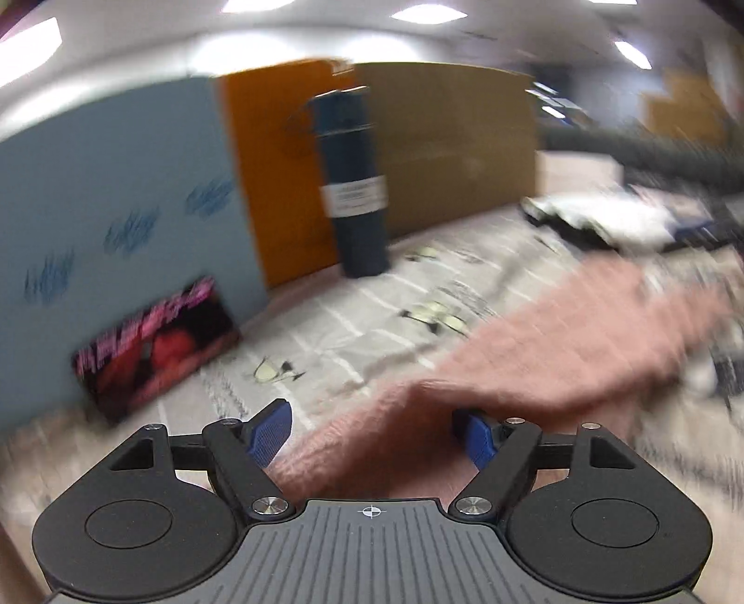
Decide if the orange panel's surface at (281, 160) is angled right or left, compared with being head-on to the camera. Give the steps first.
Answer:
Normal (right, down, forward): (0.48, 0.36, -0.80)
Result: right
